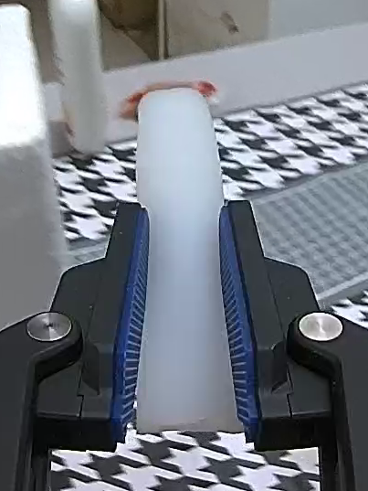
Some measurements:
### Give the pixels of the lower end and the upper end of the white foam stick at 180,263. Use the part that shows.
193,433 and 168,90

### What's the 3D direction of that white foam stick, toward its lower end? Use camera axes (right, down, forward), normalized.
x=0.06, y=0.82, z=-0.57

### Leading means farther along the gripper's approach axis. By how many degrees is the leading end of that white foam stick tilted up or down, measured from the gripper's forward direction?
23° up

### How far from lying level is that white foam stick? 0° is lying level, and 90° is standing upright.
15°

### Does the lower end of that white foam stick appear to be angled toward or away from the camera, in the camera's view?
toward

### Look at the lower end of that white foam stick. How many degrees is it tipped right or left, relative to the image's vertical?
4° right

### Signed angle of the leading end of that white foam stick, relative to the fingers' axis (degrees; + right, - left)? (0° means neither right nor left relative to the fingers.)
-3

